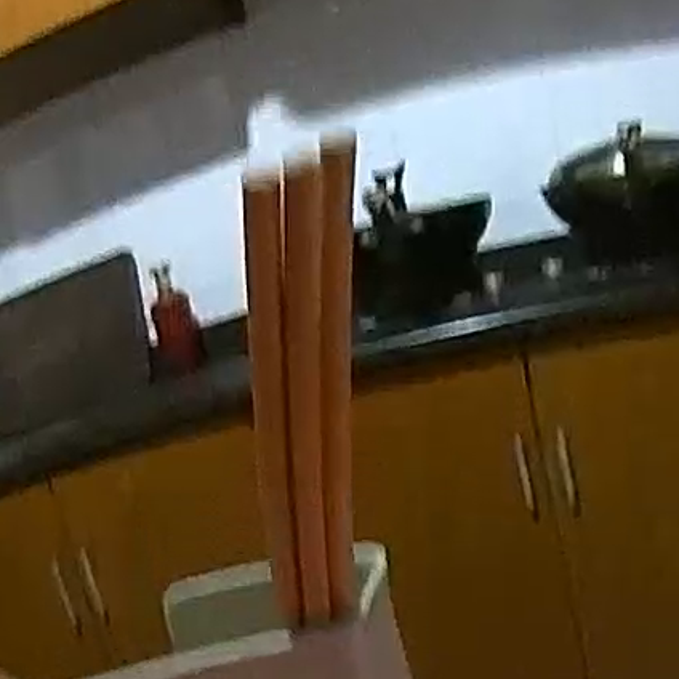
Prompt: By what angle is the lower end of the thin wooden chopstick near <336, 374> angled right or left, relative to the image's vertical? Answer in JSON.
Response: {"direction": "none", "degrees": 0}

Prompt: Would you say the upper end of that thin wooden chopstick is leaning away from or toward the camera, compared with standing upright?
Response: toward

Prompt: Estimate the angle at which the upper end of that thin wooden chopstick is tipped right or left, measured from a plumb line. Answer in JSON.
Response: {"direction": "right", "degrees": 11}

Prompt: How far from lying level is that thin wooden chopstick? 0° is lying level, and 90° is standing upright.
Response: 63 degrees

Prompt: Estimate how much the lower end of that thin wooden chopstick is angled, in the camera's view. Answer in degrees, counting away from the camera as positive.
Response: 31

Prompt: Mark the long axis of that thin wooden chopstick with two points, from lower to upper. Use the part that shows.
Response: <344, 620> and <343, 131>

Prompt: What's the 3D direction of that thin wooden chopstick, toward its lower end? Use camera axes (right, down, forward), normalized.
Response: (0.02, 0.89, 0.45)

